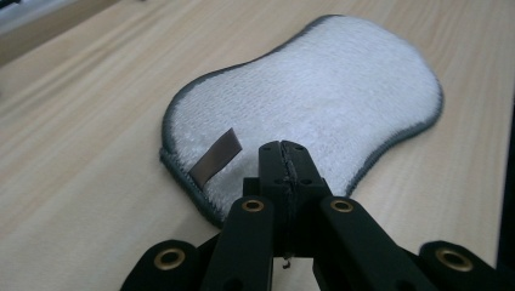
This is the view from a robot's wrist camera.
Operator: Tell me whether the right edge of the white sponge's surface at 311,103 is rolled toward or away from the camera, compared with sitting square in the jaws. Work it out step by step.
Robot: Normal (right, down, forward): [0.14, -0.46, -0.88]
Line between the fingertips: [1.00, 0.00, 0.00]
Result: Away
